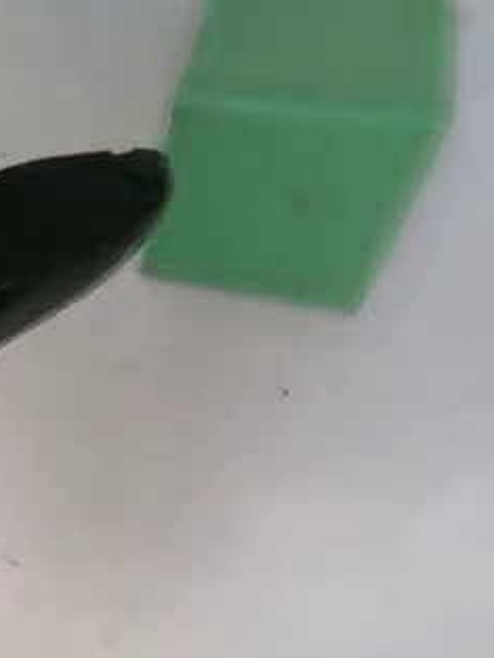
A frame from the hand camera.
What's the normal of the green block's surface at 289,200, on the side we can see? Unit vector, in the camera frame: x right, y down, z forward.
x=-0.06, y=0.65, z=-0.76
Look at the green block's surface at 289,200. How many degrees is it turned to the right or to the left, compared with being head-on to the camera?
1 degree left
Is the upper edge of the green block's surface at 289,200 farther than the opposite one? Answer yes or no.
no
